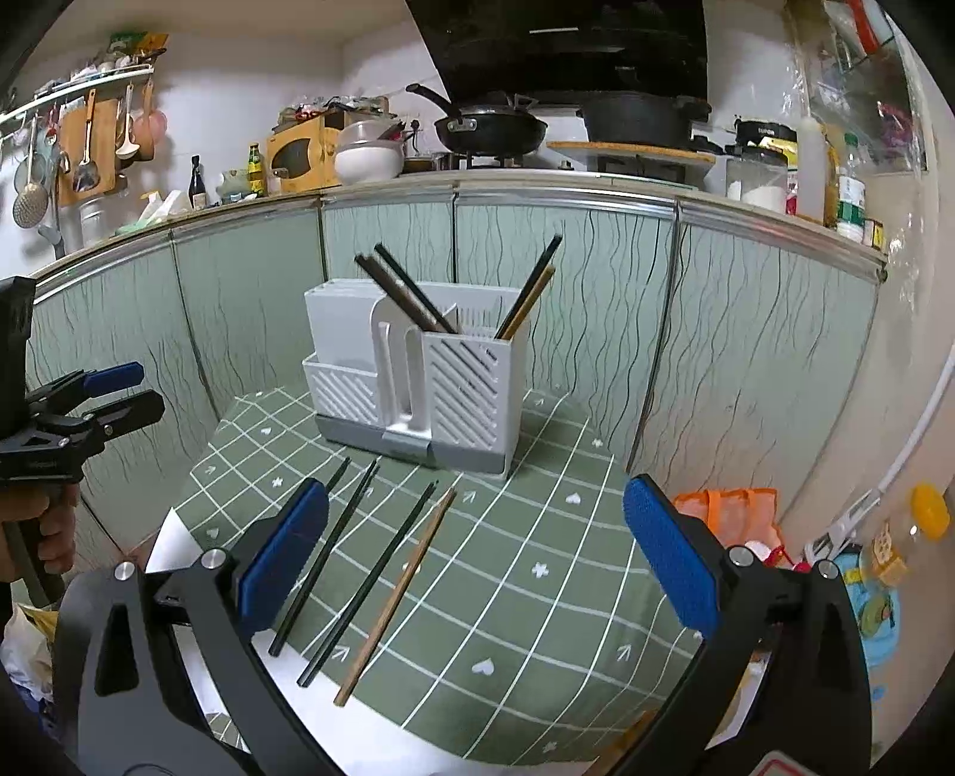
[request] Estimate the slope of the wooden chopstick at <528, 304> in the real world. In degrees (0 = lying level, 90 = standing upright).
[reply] 57°
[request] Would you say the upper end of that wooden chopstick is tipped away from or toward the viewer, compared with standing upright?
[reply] toward the viewer
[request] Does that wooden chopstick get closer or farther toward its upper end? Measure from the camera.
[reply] closer
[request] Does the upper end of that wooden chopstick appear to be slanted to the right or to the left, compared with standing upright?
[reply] to the right
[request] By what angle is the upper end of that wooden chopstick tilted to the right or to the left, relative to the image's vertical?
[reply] to the right by 33°
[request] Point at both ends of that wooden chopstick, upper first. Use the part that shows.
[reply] <552, 266> and <504, 341>
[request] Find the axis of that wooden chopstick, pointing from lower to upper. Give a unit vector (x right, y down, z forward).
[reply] (0.33, -0.49, -0.81)
